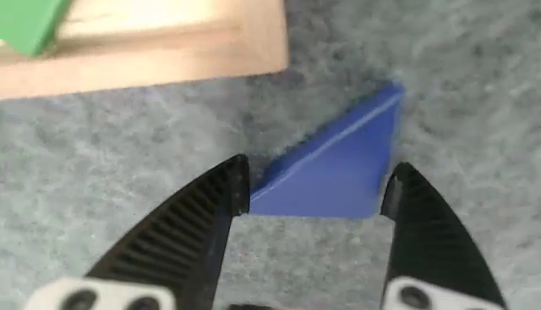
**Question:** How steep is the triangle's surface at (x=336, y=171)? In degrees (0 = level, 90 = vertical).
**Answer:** 2°

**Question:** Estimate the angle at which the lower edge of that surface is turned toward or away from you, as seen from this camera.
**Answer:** 44° away

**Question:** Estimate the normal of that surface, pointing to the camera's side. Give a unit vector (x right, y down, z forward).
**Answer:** [0.02, 0.66, -0.75]

